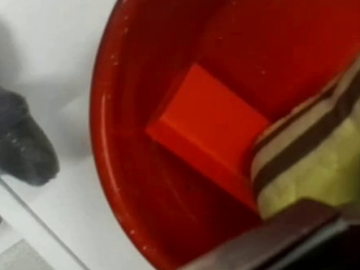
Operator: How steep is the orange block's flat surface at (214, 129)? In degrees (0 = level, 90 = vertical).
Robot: 48°
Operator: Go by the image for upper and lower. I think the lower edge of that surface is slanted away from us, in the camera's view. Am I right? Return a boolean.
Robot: false
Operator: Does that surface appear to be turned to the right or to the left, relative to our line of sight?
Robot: right
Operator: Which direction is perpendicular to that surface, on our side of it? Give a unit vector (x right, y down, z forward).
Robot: [0.40, -0.41, -0.82]
